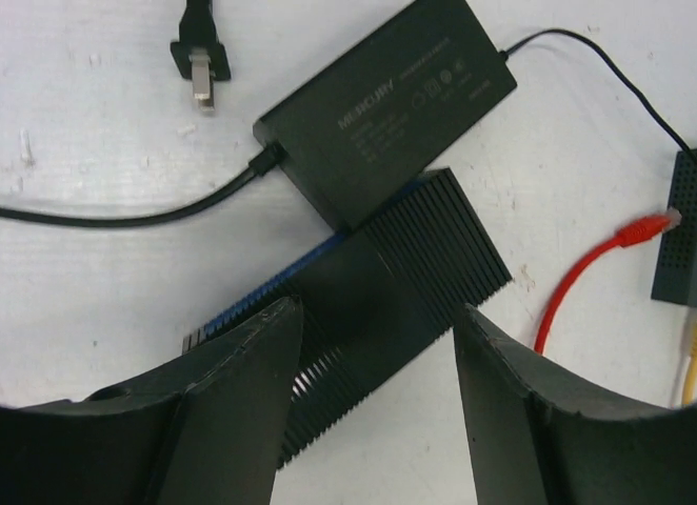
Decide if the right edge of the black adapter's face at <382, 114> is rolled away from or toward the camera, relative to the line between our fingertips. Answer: away
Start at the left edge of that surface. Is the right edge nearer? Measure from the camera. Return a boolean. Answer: false
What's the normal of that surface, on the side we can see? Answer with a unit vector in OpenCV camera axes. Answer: [0.26, 0.08, -0.96]
